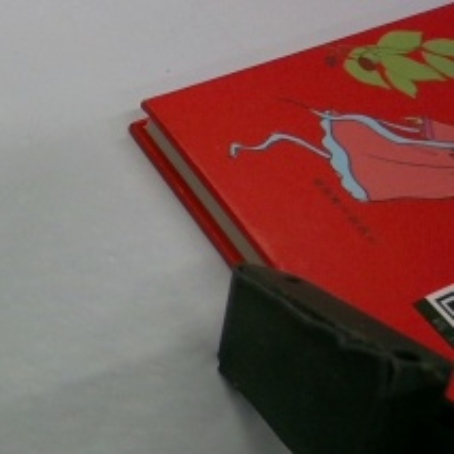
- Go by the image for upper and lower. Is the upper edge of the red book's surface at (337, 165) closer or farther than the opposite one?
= Farther
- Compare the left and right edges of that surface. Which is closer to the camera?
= Left
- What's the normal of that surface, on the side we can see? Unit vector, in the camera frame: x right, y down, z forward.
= [0.37, -0.53, -0.76]
